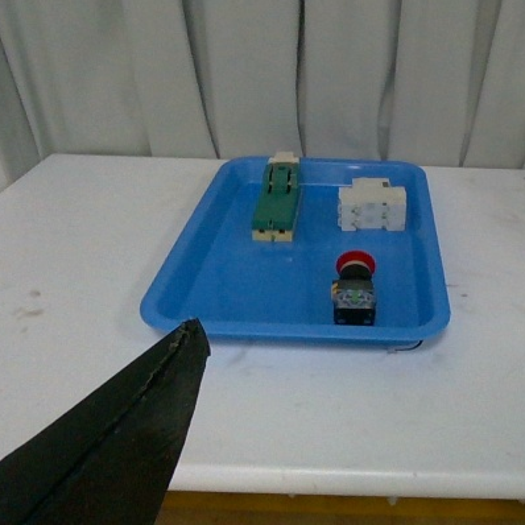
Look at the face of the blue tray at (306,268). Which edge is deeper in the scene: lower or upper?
Upper.
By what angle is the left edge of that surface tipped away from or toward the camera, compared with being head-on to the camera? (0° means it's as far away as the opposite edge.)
3° away.
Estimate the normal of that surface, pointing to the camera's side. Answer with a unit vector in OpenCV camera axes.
(-0.07, -0.80, -0.59)
